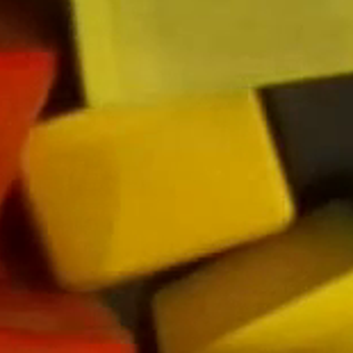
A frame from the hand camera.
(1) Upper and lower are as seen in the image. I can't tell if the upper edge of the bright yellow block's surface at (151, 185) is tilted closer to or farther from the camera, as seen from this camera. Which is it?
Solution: Closer to the camera
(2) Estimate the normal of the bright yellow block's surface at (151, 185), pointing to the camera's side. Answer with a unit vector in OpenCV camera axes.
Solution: x=0.15, y=0.50, z=-0.85
